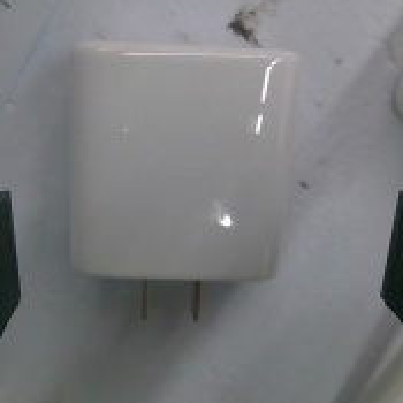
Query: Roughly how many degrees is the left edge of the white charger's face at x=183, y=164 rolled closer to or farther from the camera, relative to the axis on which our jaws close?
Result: 0°
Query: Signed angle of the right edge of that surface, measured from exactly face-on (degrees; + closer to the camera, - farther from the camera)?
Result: -2
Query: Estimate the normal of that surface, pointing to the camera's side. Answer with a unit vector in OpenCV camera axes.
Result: (0.08, 0.16, -0.98)
